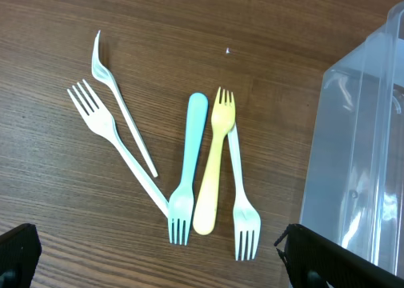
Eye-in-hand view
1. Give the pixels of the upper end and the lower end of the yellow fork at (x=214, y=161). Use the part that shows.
(x=227, y=88) and (x=201, y=234)
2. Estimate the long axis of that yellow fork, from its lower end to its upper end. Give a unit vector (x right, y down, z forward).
(0.18, -0.95, 0.25)
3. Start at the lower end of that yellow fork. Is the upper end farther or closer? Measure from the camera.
farther
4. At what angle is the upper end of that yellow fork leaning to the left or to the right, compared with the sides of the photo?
10 deg to the right
